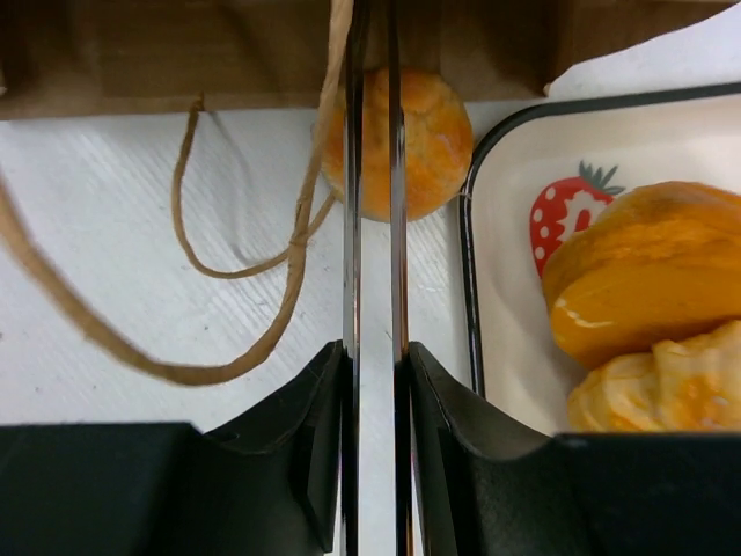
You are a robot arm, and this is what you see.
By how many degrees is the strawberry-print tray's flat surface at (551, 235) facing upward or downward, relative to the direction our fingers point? up by 39 degrees
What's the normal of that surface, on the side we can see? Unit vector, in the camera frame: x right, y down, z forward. [0.05, 0.18, -0.98]
